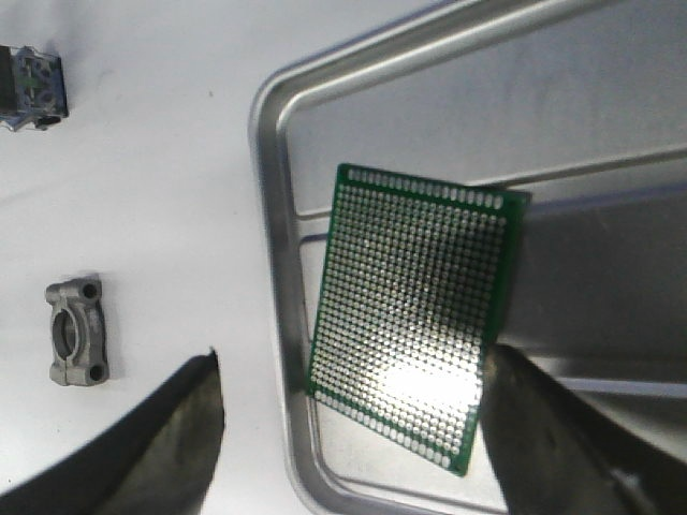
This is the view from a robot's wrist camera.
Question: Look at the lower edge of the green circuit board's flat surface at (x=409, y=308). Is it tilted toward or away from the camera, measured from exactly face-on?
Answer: Away.

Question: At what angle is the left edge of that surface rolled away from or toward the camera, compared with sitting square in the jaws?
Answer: 37° away.

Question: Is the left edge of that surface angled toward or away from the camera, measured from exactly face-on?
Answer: Away.

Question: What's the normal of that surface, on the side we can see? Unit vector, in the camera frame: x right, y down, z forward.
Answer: [-0.61, 0.08, -0.79]

